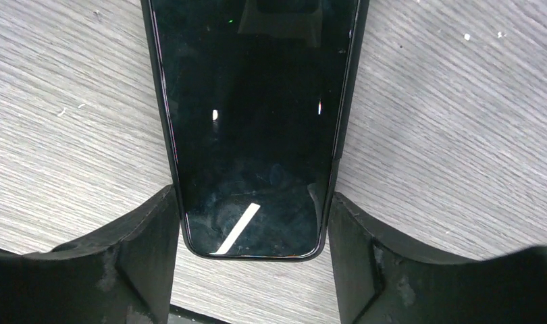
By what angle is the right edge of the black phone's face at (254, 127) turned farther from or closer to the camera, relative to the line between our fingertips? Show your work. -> Normal (right, down, forward): (0.02, 0.50, -0.86)
Line between the fingertips: (1.00, 0.01, 0.04)
Result: Closer by 1 degree
